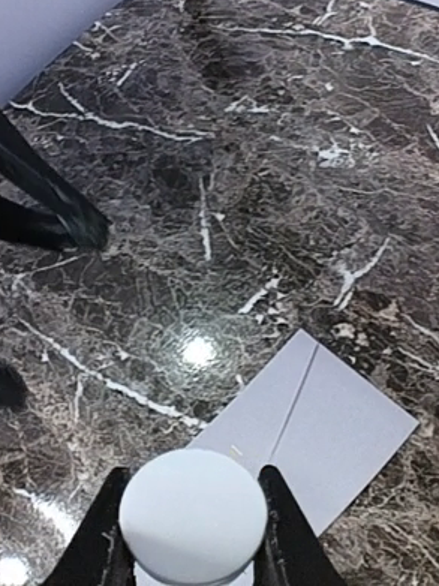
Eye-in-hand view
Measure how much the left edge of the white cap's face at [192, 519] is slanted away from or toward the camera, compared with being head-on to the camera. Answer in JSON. {"direction": "away", "degrees": 5}
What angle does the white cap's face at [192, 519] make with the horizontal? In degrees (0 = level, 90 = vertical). 15 degrees
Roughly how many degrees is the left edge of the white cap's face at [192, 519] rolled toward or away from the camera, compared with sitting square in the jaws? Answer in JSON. {"direction": "away", "degrees": 4}
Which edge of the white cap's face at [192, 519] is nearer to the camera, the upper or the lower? lower
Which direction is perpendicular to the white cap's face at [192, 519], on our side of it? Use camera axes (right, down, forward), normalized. x=-0.04, y=-0.58, z=-0.81
